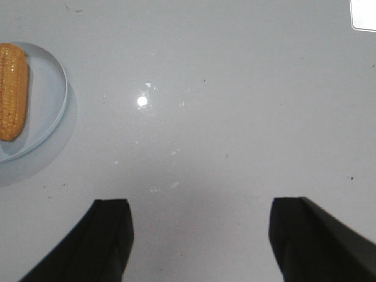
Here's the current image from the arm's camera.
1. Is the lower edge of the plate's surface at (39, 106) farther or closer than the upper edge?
closer
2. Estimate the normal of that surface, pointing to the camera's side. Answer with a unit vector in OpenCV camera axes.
(-0.02, -0.41, -0.91)
